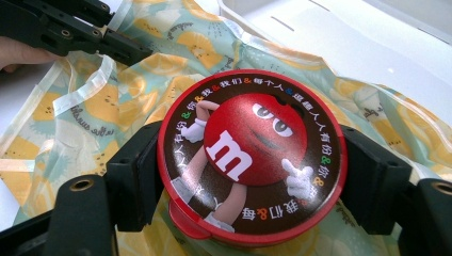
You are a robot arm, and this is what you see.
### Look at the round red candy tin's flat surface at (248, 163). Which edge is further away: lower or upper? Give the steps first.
Normal (right, down, forward): (0.00, -0.47, -0.88)
Result: Upper.

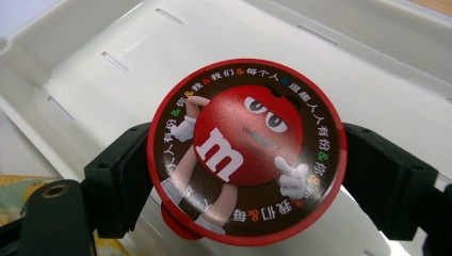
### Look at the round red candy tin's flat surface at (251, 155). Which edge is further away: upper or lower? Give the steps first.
Normal (right, down, forward): (-0.07, -0.37, -0.93)
Result: Upper.

